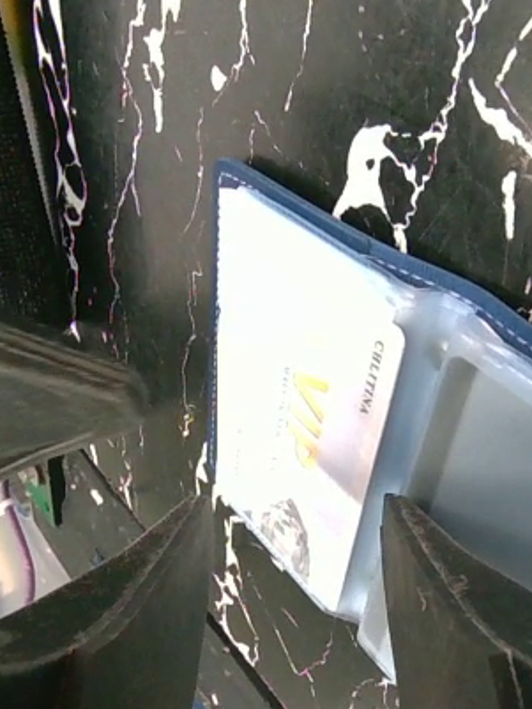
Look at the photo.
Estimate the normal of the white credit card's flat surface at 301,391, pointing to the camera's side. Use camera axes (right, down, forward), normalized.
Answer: (-0.81, 0.23, -0.53)
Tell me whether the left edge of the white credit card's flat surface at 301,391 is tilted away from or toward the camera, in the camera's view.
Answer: away
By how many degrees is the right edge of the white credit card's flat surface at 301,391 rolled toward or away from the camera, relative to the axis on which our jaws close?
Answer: toward by 52°
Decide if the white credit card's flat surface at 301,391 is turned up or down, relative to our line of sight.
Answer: down
